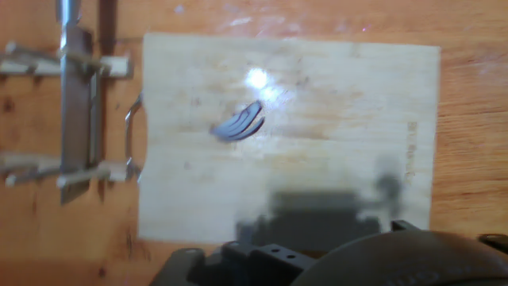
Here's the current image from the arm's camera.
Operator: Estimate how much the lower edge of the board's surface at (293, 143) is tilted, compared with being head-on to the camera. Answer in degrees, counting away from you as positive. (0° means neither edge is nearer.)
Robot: 2
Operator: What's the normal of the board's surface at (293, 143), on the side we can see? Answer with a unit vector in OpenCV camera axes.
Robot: (-0.04, 0.04, -1.00)
